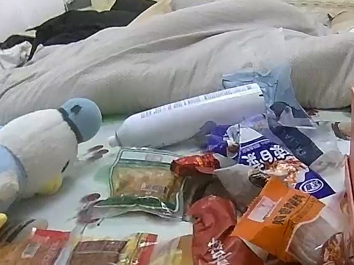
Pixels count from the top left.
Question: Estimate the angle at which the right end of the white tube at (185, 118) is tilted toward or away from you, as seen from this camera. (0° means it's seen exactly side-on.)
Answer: toward by 1 degree

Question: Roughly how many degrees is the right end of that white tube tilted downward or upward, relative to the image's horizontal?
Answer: up by 17 degrees

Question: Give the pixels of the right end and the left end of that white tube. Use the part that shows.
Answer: (263, 95) and (108, 144)

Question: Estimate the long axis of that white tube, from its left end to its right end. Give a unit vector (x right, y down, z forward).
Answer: [0.95, -0.31, -0.04]

